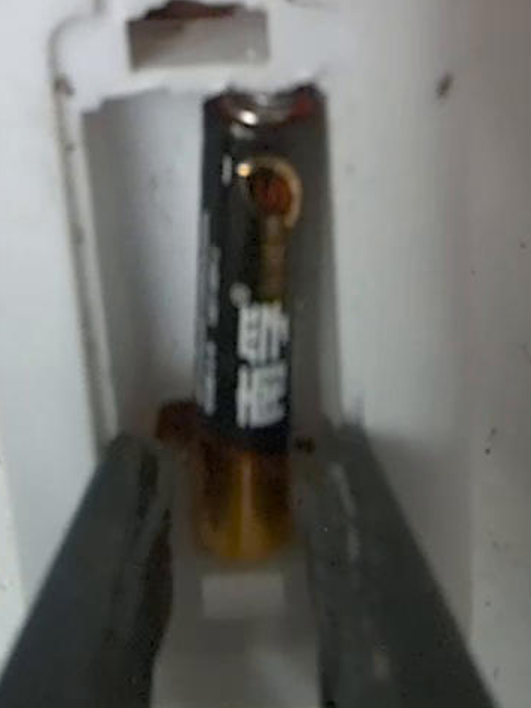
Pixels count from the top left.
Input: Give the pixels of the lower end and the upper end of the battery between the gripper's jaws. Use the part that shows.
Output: (234, 561) and (261, 83)
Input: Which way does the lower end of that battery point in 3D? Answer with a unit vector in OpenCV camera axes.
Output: x=-0.06, y=0.84, z=0.53
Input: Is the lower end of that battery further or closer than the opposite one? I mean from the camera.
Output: Further.
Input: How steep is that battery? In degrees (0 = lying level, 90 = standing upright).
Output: 34 deg.
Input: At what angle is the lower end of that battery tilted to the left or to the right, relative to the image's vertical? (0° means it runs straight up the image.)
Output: Left by 3 deg.
